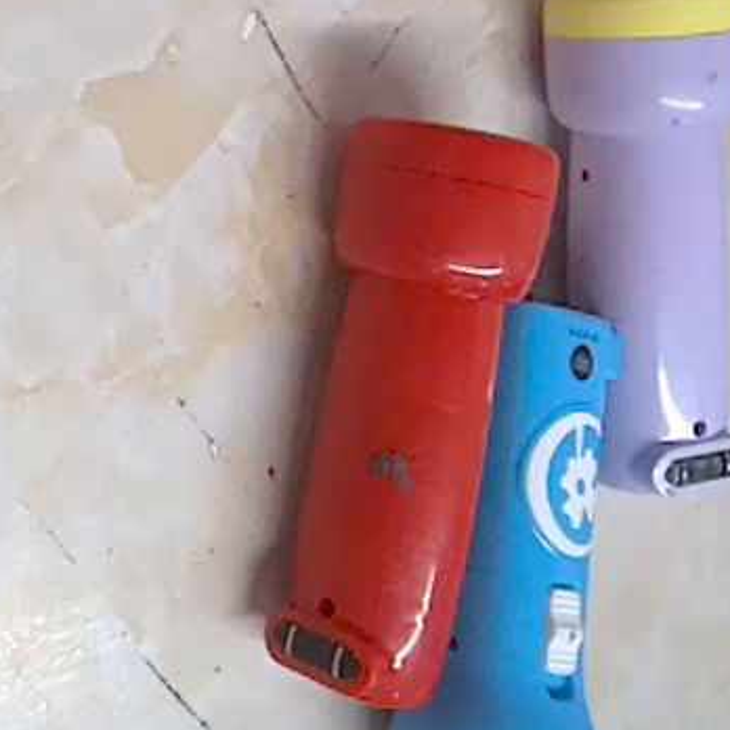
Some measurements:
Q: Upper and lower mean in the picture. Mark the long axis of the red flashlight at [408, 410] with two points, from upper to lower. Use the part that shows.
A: [463, 129] and [352, 698]
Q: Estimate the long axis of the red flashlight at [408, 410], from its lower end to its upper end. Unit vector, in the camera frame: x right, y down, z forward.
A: x=0.21, y=-0.97, z=-0.08
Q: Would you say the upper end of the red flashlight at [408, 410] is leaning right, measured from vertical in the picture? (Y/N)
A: Y
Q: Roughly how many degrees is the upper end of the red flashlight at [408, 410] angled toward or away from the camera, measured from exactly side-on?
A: Toward the camera by 6 degrees
